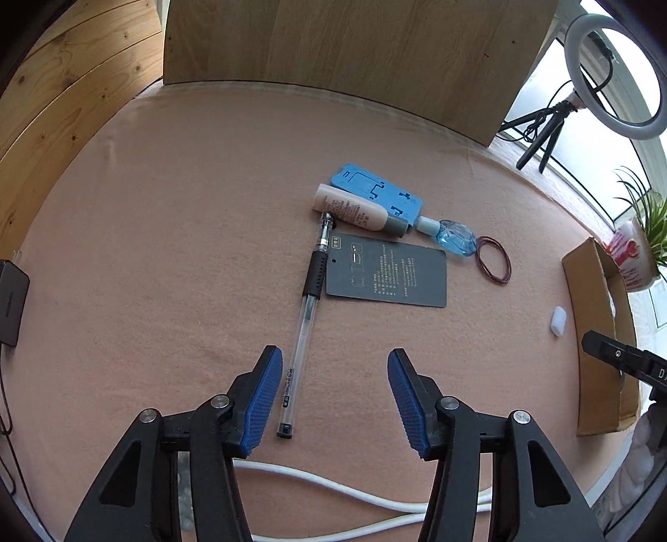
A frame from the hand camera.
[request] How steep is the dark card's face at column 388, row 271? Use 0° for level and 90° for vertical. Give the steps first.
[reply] Normal (right, down, forward): (0.22, -0.44, -0.87)
Up: (0.22, -0.45, -0.87)
Result: 0°.
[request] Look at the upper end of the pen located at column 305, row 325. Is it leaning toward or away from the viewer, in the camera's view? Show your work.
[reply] Ends: upper column 330, row 212; lower column 282, row 437
Axis, lower to upper (right, down, forward): (0.18, -0.90, 0.40)
Result: Away.
